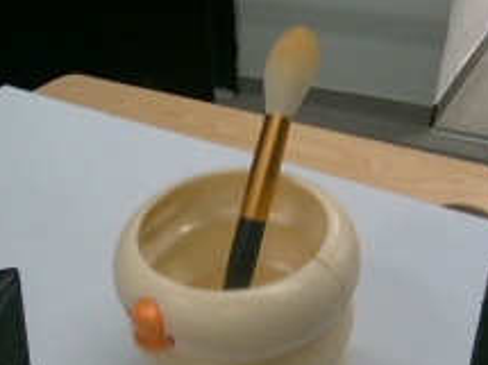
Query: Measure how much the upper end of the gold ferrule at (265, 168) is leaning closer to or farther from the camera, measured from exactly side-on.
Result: 1 deg closer to the camera
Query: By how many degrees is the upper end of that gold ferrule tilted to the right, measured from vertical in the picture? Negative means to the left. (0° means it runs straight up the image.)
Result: 15
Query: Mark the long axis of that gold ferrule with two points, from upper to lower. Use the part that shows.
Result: (279, 115) and (252, 219)
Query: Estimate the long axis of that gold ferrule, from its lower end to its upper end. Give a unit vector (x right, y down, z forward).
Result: x=0.24, y=-0.97, z=-0.05
